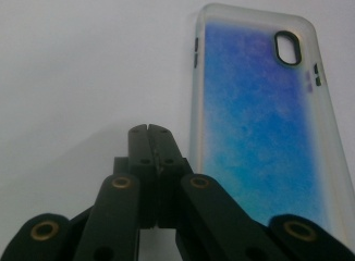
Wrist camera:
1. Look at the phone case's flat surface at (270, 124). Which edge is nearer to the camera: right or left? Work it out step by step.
Normal (right, down, forward): x=0.29, y=-0.42, z=-0.86
Result: Left
